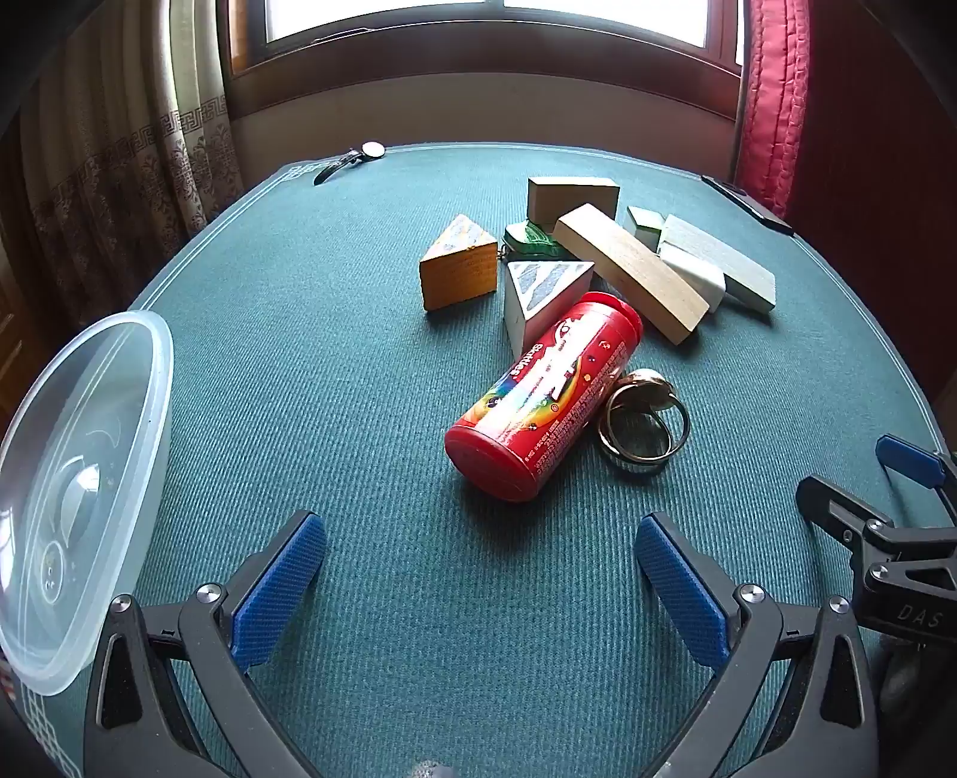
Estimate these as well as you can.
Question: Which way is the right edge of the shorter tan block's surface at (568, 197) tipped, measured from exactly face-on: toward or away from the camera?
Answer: Away from the camera

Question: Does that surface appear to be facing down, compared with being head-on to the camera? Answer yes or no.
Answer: Yes

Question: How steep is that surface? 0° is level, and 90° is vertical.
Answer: 86 degrees

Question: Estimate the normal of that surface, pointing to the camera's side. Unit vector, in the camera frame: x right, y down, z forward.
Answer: (0.27, 0.69, -0.68)

